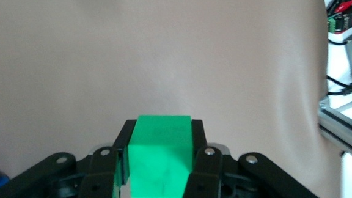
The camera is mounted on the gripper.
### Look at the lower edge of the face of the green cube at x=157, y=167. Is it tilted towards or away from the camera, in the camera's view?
Away from the camera

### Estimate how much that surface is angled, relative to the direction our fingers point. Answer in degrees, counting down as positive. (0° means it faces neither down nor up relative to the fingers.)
5

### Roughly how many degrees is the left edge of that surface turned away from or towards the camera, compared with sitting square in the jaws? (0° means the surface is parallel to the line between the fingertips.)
0 degrees

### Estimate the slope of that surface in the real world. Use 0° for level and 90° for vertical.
14 degrees

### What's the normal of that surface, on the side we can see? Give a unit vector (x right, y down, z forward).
[-0.01, 0.36, -0.93]

